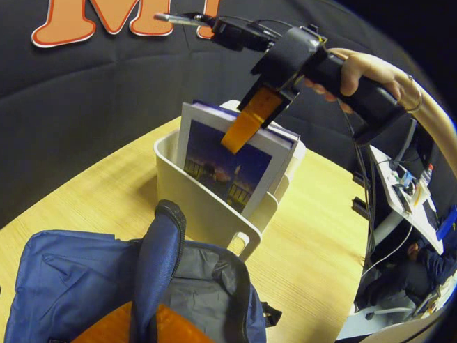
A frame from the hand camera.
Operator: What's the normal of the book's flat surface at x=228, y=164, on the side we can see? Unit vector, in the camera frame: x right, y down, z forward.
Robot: x=-0.50, y=0.43, z=-0.76
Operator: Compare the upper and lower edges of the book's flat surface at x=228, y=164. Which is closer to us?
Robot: upper
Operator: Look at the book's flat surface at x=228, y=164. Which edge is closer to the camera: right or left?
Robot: right
